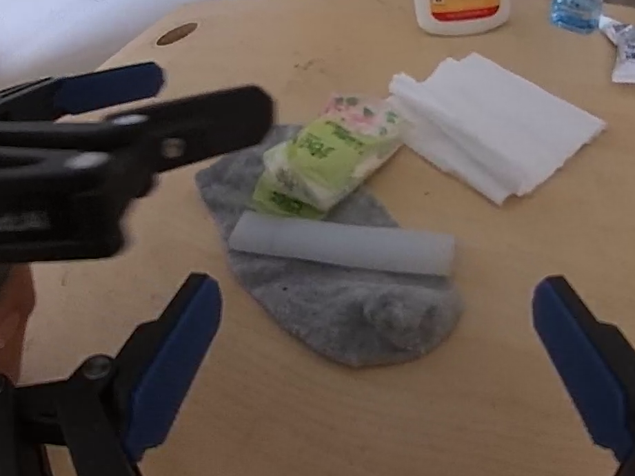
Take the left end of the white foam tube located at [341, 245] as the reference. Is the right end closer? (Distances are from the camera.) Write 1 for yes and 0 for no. 1
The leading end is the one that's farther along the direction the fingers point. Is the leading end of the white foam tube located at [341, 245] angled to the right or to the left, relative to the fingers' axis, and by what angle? left by 72°
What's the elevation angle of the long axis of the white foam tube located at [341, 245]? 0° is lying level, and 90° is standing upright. 0°
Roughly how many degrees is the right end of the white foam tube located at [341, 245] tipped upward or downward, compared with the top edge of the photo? down by 7°
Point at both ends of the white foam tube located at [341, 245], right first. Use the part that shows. [453, 258] and [230, 228]
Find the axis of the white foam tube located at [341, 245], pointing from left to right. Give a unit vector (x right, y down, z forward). [0.90, 0.12, -0.41]
